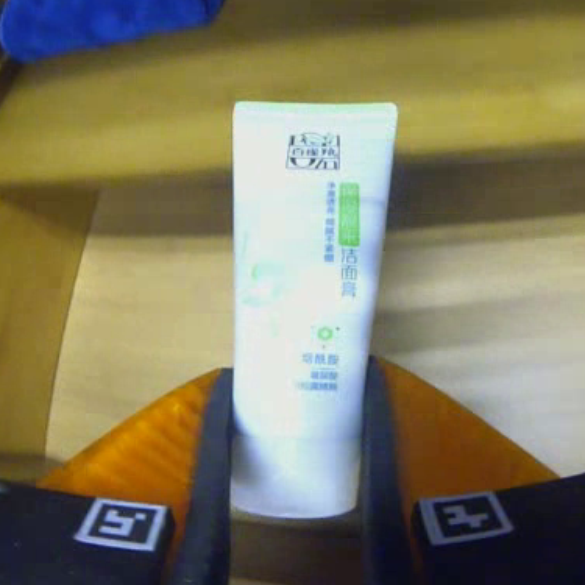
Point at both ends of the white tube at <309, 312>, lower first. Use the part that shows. <288, 521> and <327, 99>
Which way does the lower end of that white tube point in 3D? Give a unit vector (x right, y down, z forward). [-0.07, 0.97, 0.24]
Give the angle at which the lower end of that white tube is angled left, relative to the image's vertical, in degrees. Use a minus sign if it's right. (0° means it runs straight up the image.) 5
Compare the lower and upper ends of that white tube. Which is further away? the lower end
